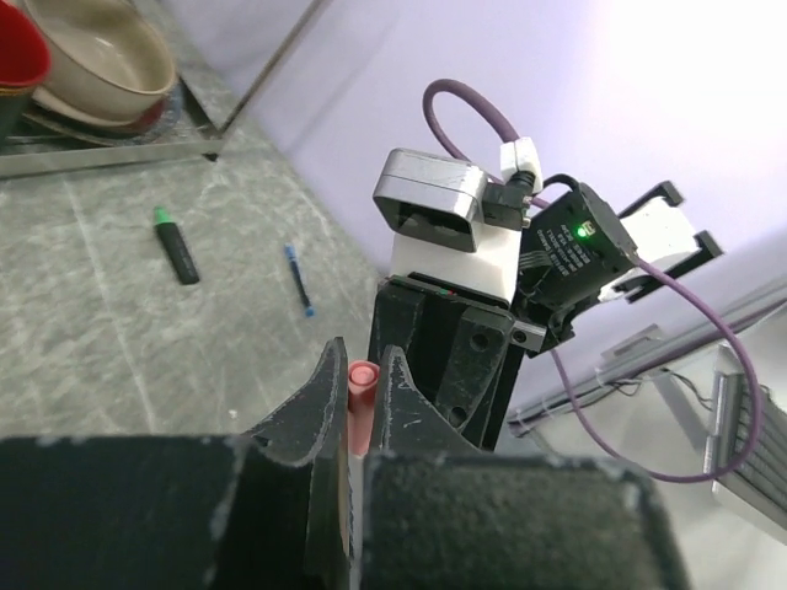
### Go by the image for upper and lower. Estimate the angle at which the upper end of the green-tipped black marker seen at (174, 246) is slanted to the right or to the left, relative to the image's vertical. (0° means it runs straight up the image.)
25 degrees left.

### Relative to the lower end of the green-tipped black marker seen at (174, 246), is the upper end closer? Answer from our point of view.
Nope.

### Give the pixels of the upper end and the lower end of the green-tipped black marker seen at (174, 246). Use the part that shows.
(156, 207) and (192, 284)

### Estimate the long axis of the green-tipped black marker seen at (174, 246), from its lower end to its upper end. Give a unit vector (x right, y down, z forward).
(-0.48, -0.86, 0.17)

